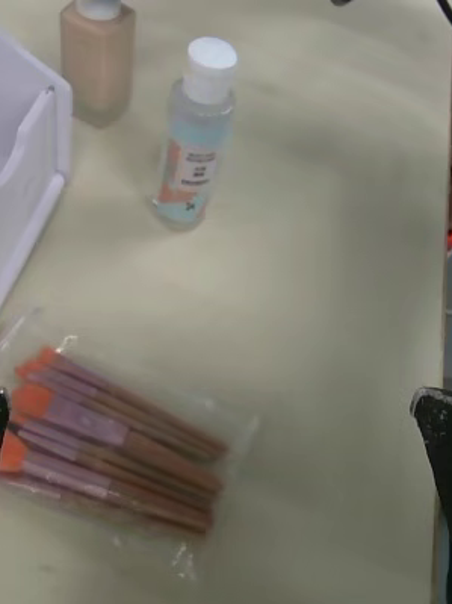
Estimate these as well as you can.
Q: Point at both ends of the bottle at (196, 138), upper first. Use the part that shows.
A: (219, 39) and (175, 228)
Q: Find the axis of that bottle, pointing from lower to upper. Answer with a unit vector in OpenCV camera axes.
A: [0.24, -0.65, -0.72]
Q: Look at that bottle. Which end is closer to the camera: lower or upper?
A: upper
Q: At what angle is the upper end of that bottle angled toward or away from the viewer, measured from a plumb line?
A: away by 6°
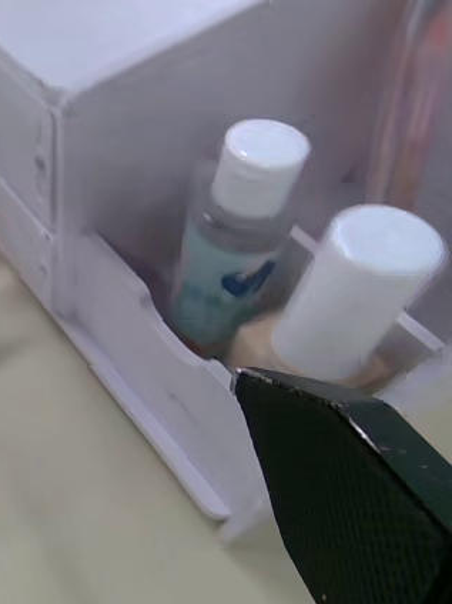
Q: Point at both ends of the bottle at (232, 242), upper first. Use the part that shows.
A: (271, 120) and (196, 352)
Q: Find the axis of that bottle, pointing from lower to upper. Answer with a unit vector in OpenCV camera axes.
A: [0.23, -0.72, -0.66]
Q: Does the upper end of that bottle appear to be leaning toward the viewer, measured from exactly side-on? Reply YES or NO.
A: YES
